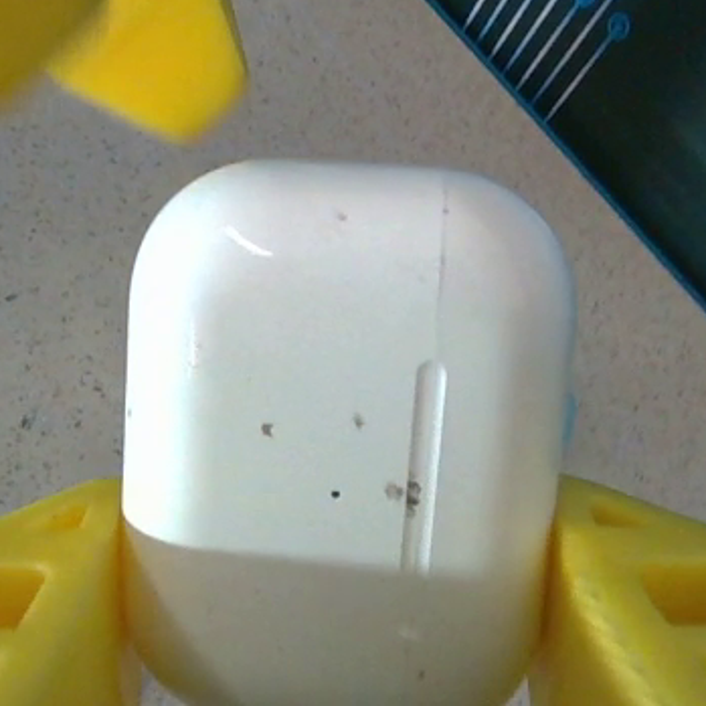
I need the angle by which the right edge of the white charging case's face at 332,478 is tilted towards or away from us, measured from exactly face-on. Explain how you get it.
Normal (right, down, forward): (-0.02, 0.22, -0.98)
Result: towards by 3°
